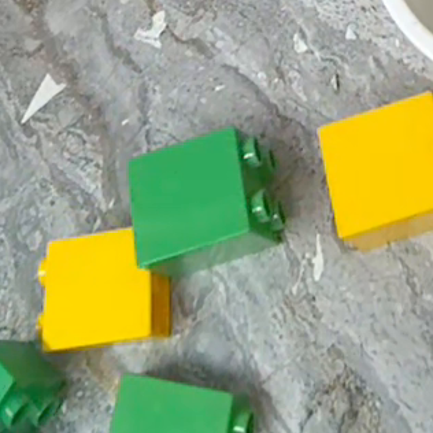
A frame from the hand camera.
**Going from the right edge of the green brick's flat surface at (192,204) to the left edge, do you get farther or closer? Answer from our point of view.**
farther

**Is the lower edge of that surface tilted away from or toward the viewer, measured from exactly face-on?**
toward

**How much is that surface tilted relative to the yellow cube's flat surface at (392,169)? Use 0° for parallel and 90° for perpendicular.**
0 degrees

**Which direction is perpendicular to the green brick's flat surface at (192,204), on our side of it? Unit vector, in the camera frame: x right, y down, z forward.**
[-0.38, -0.14, -0.91]

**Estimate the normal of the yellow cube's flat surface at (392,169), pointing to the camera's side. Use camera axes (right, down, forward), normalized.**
[-0.37, -0.14, -0.92]

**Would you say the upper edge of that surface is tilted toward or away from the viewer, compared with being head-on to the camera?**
away

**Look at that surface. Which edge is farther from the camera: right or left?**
left

